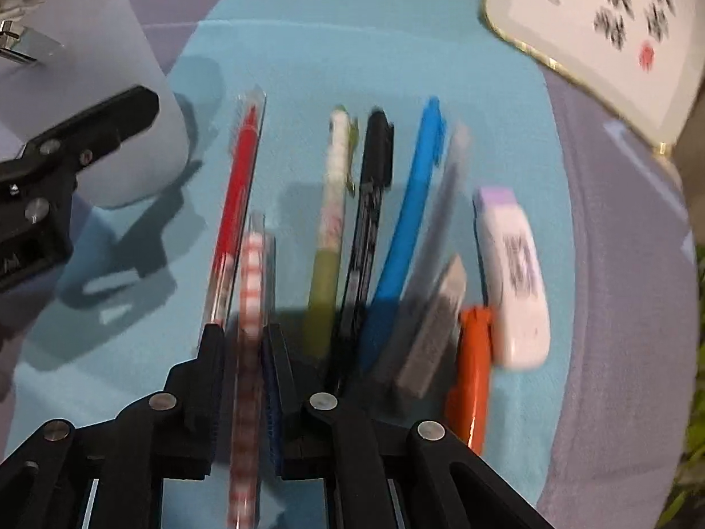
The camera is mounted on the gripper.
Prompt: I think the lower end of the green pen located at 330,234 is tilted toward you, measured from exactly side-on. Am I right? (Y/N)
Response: Y

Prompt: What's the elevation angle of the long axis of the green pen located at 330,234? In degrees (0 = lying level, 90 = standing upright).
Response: 0 deg

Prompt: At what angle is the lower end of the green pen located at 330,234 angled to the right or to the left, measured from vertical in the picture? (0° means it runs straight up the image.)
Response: To the left by 6 deg

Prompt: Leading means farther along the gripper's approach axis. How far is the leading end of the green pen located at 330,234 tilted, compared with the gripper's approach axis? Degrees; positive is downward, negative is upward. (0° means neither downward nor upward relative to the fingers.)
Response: -54

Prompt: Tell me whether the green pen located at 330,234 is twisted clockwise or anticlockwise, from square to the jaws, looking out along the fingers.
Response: Clockwise

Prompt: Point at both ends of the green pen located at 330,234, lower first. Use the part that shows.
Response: 313,360 and 340,108

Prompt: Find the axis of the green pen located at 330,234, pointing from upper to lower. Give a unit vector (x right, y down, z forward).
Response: [-0.09, 0.94, -0.33]

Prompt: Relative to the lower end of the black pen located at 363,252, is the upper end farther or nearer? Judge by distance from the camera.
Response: Farther

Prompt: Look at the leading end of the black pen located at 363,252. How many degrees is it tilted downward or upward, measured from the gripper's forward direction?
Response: Upward by 56 deg

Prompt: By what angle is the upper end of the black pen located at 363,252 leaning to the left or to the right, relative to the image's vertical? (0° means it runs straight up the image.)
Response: To the right by 10 deg

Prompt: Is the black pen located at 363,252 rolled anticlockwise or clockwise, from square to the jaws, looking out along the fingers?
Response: Clockwise

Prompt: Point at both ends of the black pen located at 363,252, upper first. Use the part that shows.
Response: 381,109 and 332,392

